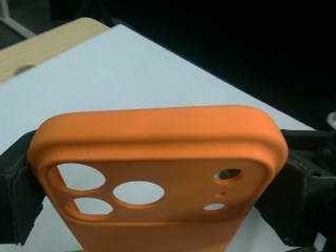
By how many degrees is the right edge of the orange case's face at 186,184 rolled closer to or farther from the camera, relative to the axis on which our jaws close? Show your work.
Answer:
Normal (right, down, forward): (0.09, 0.68, -0.73)
Line between the fingertips: (0.98, 0.00, 0.19)
Result: Closer to the camera by 3 degrees
